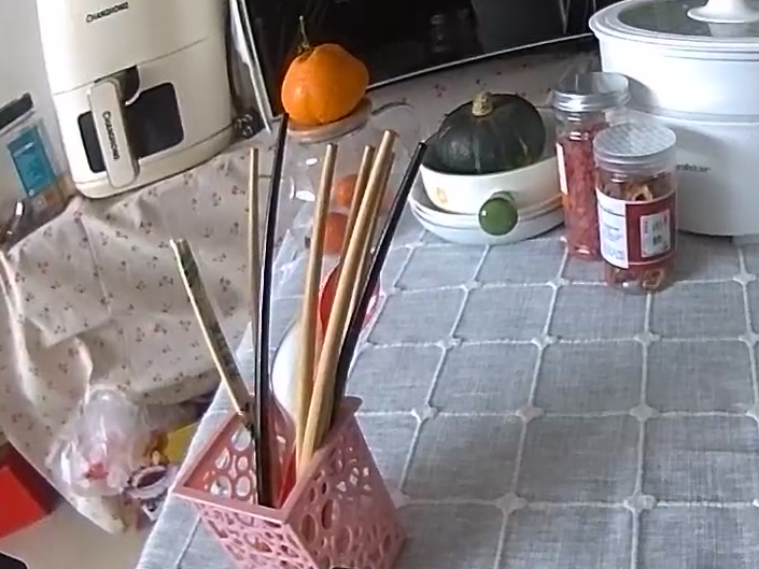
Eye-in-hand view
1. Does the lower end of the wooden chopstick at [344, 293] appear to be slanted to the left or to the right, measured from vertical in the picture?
Left.
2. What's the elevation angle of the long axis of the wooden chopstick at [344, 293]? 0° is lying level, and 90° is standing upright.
51 degrees.
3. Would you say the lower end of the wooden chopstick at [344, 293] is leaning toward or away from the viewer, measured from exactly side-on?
Away.
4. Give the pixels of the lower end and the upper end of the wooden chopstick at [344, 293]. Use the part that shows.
[311, 459] and [391, 131]
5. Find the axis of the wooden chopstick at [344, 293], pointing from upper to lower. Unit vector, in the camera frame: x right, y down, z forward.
x=-0.24, y=0.96, z=0.11
